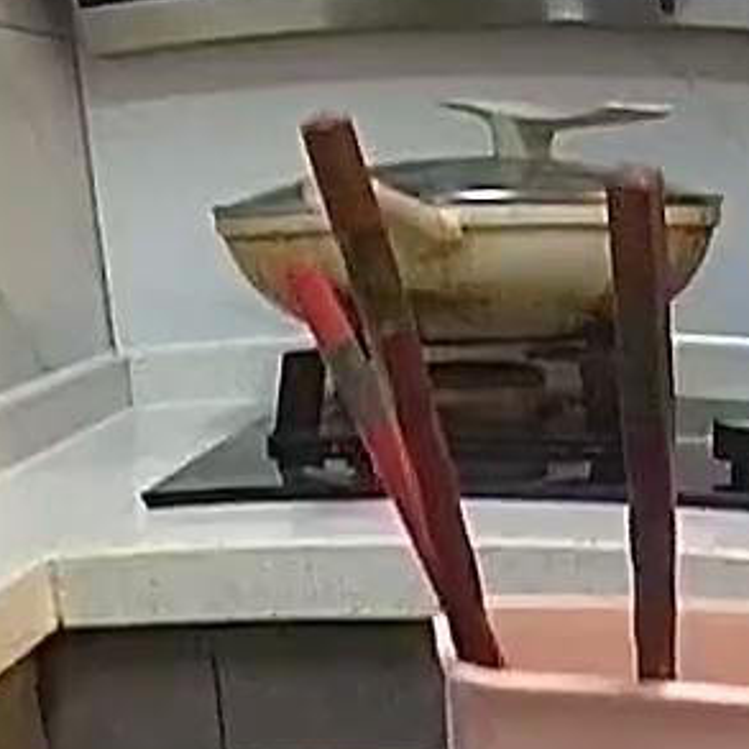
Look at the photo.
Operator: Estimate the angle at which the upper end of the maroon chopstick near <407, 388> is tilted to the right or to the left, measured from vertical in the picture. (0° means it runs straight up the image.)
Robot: left by 16°
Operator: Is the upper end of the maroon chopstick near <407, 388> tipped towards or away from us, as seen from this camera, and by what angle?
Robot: towards by 15°
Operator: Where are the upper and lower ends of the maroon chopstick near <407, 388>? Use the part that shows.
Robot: <325, 114> and <481, 669>
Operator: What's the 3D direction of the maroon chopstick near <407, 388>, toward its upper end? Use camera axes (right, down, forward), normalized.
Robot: [-0.24, -0.94, -0.24]
